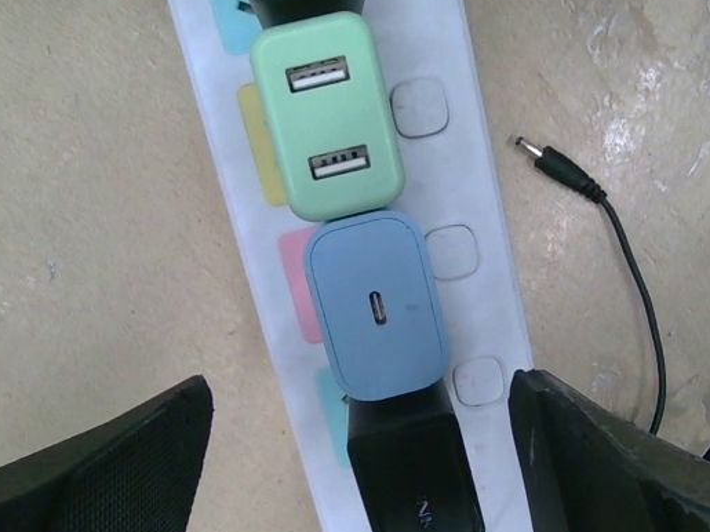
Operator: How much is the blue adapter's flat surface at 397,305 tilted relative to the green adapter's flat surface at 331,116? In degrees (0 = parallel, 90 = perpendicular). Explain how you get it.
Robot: Normal (right, down, forward): x=-0.07, y=0.16, z=-0.99
Other normal: x=-0.04, y=0.18, z=-0.98
Result: 2 degrees
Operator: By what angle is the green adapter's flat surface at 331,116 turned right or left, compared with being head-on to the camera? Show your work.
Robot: Normal (right, down, forward): x=-0.04, y=0.18, z=-0.98
Result: left by 5 degrees
